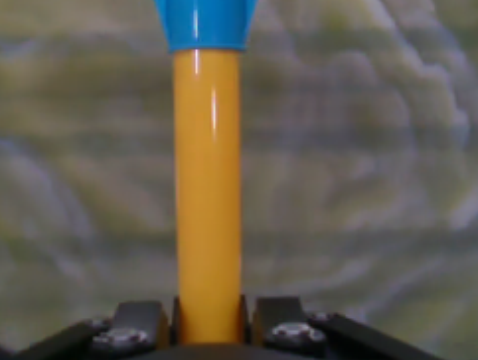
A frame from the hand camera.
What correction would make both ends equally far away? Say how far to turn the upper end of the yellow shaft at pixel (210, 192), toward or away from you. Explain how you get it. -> Ends: upper (209, 50); lower (210, 342)
Axis, lower to upper (right, down, forward): (-0.01, -1.00, 0.00)
Result: Turn it 1° away from me
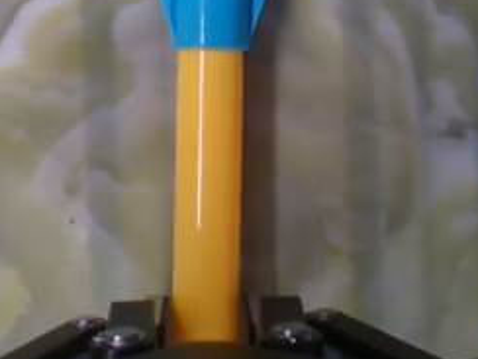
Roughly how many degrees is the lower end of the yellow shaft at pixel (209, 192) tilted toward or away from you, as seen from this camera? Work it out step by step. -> Ends: lower (205, 342); upper (212, 50)
Axis, upper to lower (right, down, forward): (-0.03, 0.99, 0.11)
Result: 7° away from me
